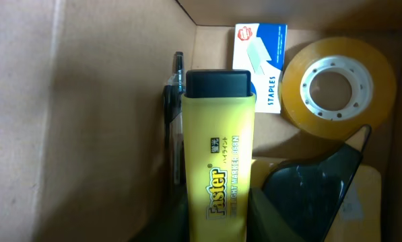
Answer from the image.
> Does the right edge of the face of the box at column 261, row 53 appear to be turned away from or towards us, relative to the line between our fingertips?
Towards us.
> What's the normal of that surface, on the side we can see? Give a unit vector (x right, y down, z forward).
(-0.24, -0.05, -0.97)
